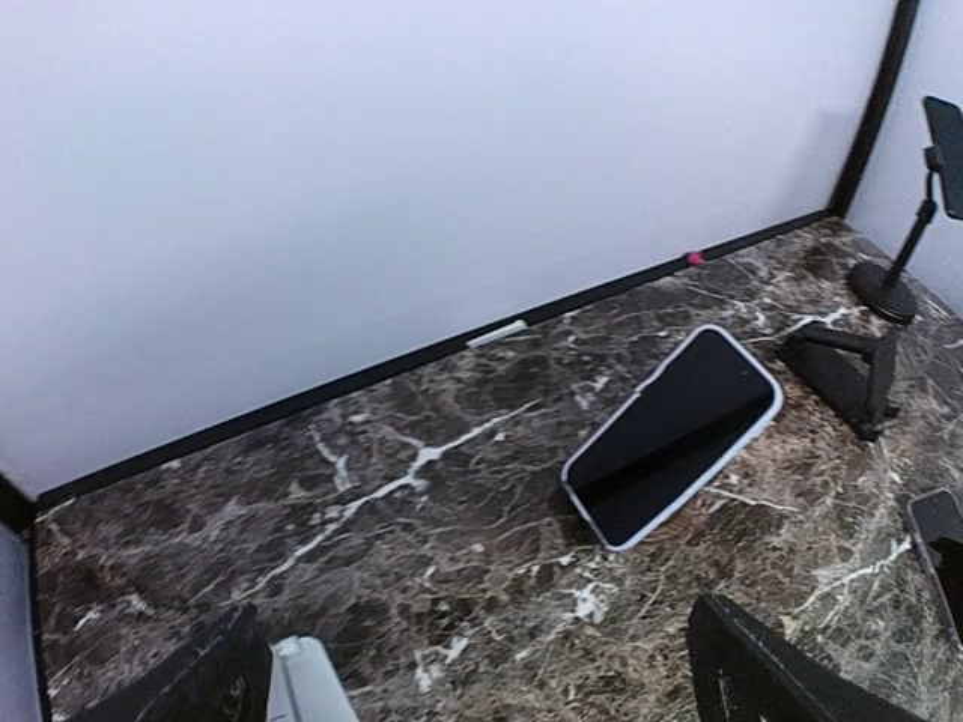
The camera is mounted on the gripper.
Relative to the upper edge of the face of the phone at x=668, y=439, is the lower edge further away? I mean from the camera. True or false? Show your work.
Normal (right, down, forward): (-0.67, -0.26, -0.70)
Result: false
